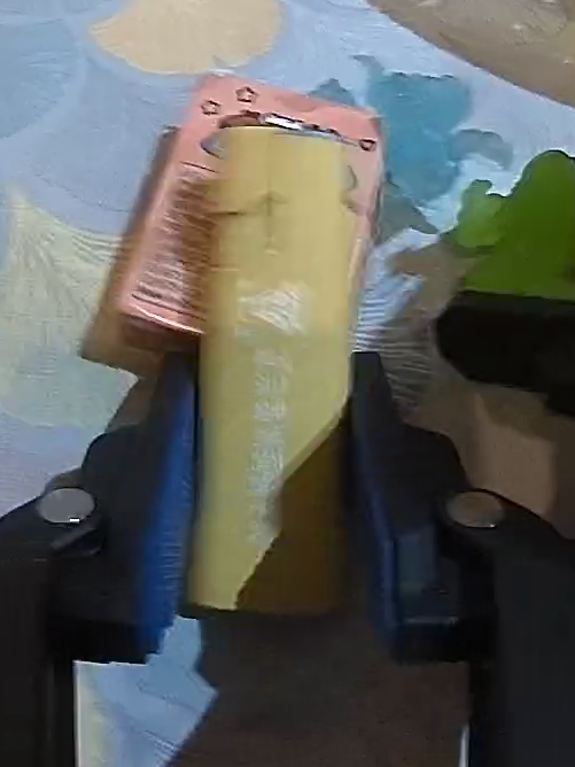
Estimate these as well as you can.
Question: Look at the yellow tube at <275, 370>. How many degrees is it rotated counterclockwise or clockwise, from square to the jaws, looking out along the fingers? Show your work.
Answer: Ends: upper <281, 126>; lower <268, 612>
Axis, lower to upper (right, down, forward): [0.02, -1.00, 0.06]
Fingers: [-0.04, -0.51, 0.86]
Result: 2 degrees CW

